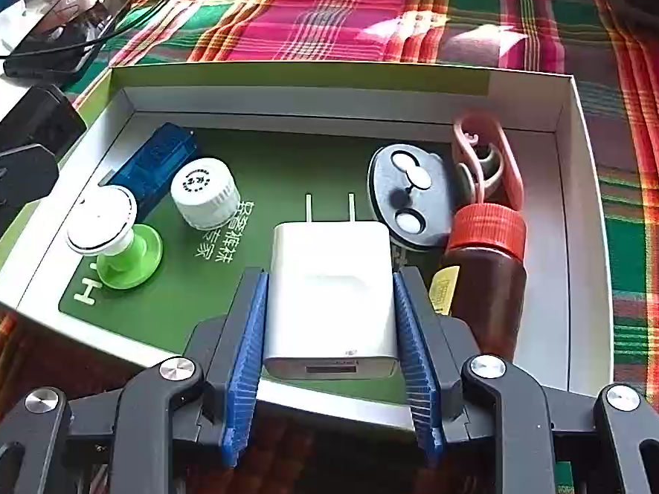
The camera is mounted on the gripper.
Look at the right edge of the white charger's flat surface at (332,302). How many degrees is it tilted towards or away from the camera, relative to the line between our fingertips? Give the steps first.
Normal (right, down, forward): (0.00, -0.50, -0.86)
Line between the fingertips: (1.00, 0.00, 0.01)
Result: 1 deg towards the camera
